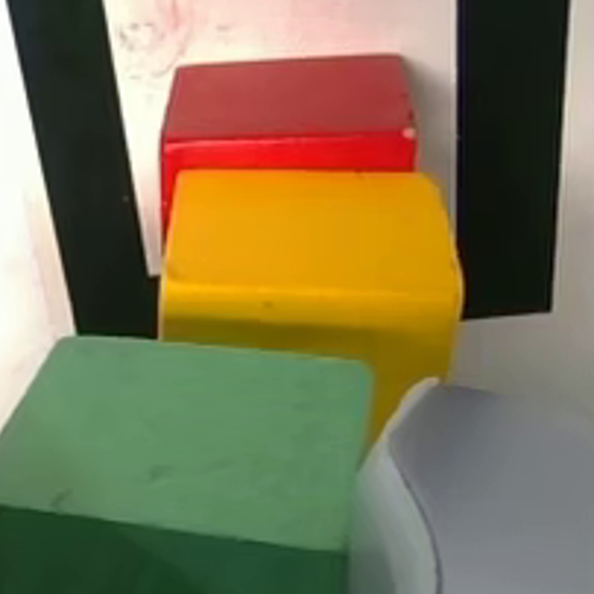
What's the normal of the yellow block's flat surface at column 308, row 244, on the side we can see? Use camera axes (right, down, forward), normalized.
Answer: (0.06, -0.86, -0.50)
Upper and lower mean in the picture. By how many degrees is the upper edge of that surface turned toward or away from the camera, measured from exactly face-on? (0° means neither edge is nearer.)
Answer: Away by 63 deg
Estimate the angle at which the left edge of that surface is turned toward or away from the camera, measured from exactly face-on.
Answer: Toward by 7 deg
